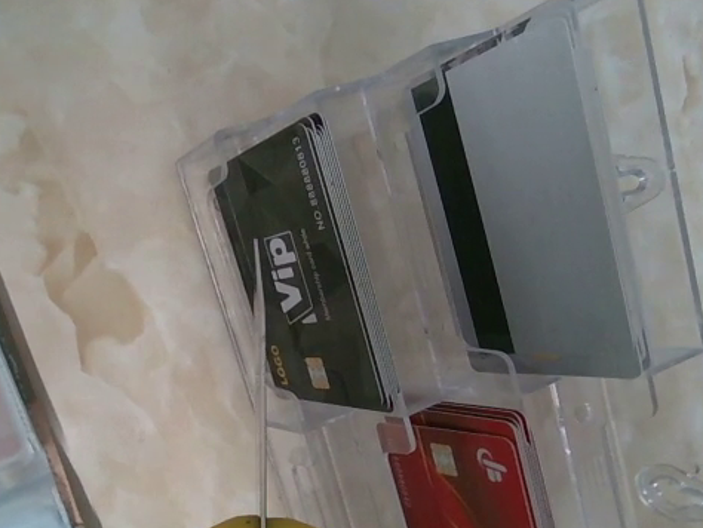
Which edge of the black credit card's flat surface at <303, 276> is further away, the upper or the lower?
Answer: Lower
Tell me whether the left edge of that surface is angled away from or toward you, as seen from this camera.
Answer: Away
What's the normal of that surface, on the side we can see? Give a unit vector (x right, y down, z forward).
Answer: x=-0.66, y=0.26, z=-0.71
